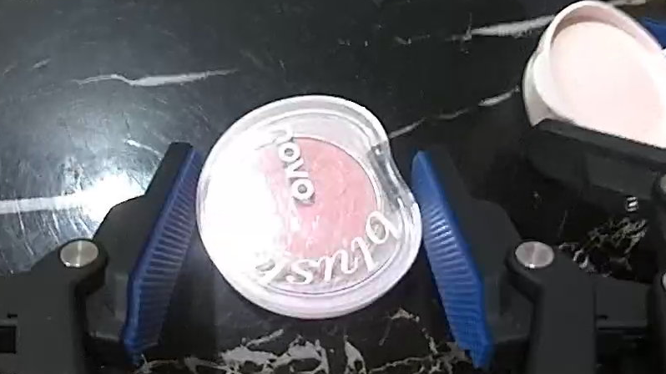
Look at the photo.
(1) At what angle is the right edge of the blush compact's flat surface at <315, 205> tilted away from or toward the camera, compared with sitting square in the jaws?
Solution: away by 6 deg
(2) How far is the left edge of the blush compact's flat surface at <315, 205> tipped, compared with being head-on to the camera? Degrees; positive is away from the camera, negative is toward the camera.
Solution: -7
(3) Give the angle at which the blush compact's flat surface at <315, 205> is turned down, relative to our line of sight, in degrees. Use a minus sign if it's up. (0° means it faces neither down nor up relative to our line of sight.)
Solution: -16
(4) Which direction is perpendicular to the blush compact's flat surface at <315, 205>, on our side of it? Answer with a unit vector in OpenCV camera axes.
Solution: (0.15, -0.32, -0.94)
